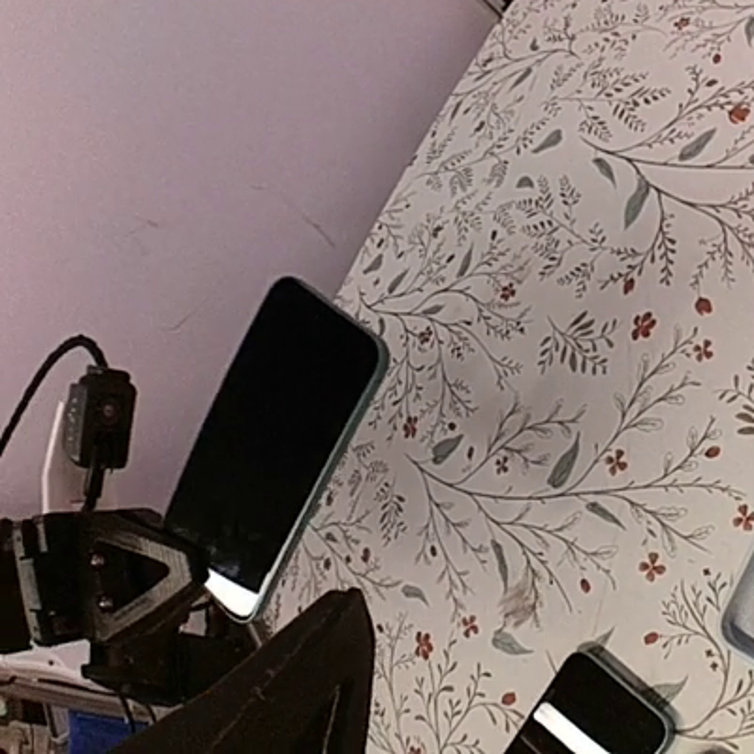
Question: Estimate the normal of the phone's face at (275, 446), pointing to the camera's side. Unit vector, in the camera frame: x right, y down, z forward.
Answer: [-0.47, -0.07, -0.88]

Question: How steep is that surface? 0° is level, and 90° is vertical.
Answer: 33 deg.

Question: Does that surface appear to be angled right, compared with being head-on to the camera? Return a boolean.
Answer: False

